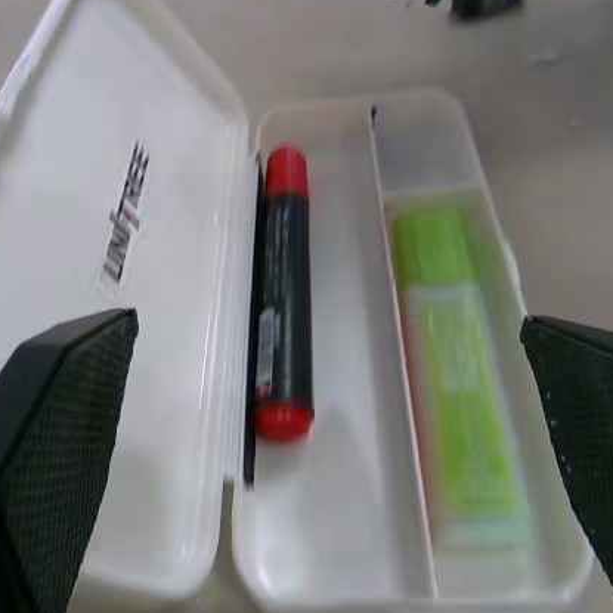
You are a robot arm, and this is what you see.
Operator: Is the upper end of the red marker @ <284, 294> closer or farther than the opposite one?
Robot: farther
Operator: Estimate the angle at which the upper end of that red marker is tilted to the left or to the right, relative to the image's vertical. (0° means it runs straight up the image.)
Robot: 1 degree right
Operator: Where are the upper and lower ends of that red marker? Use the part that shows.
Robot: <288, 147> and <281, 441>
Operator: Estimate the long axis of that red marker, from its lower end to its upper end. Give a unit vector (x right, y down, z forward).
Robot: (0.00, -0.80, 0.59)
